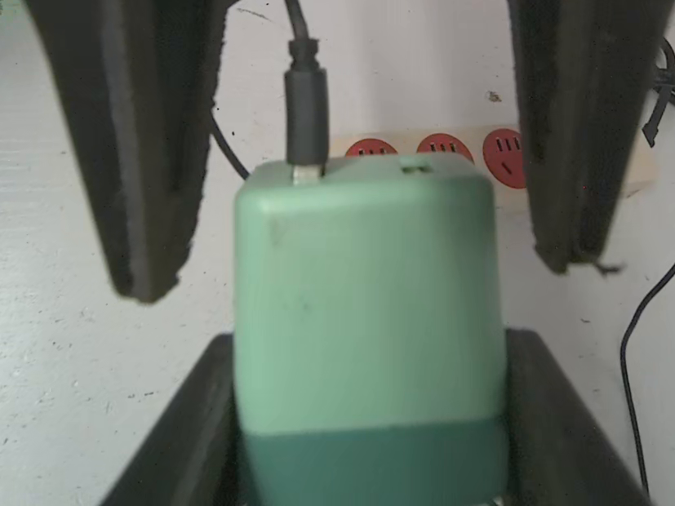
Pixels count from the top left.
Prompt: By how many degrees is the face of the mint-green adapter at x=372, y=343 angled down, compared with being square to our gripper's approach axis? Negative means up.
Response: -34

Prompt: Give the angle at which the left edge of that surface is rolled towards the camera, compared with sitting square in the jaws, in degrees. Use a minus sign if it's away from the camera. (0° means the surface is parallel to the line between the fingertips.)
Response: 1

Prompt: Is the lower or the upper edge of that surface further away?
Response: the lower edge

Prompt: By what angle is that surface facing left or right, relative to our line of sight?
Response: 5 deg right

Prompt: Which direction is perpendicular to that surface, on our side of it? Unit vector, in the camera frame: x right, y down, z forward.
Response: (0.03, 0.24, -0.97)

